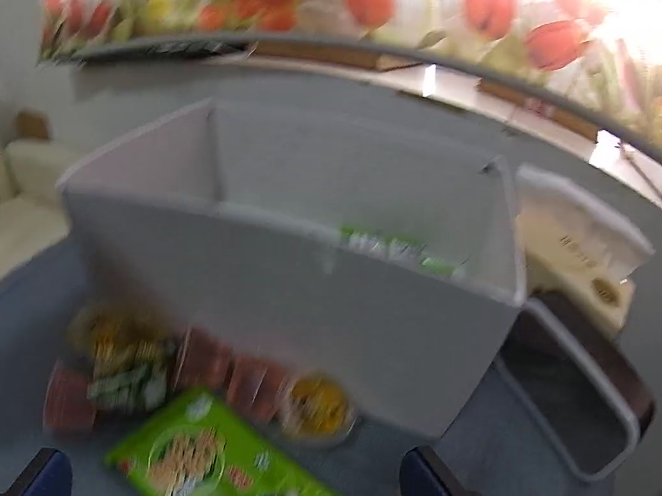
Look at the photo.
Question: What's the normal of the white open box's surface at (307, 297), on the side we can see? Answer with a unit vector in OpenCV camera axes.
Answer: x=-0.32, y=0.50, z=-0.80

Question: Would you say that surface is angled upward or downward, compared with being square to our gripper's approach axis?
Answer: Downward.

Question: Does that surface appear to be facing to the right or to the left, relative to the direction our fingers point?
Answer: To the left.

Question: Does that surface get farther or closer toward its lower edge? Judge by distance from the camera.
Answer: Farther.

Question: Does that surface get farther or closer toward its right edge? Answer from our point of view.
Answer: Closer.

